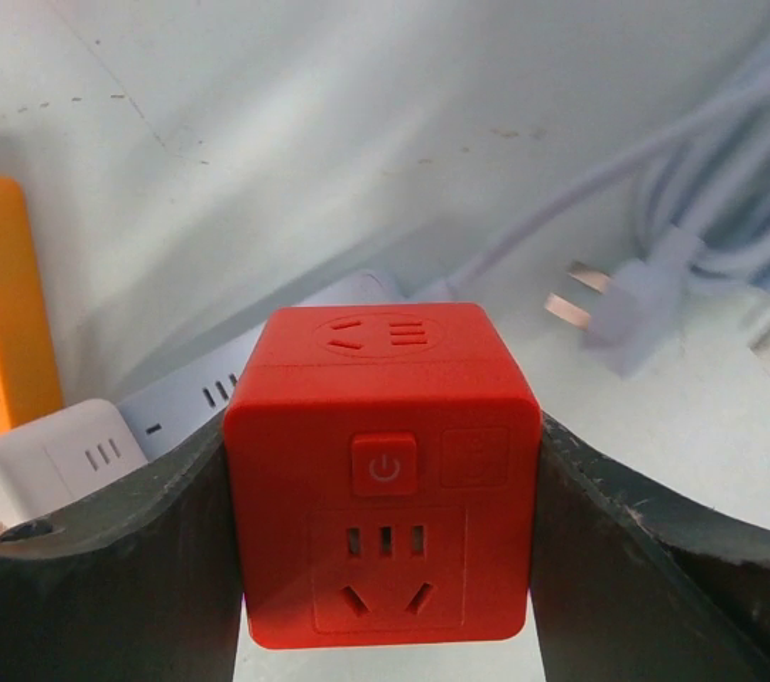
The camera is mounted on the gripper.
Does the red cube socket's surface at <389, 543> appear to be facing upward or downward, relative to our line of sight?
Down
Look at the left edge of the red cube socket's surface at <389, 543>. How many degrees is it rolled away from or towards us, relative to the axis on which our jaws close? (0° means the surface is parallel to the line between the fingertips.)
2 degrees towards
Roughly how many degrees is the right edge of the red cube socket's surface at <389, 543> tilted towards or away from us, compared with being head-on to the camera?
3 degrees away
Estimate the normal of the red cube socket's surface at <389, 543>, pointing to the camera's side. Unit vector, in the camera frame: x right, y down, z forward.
x=0.03, y=0.28, z=-0.96
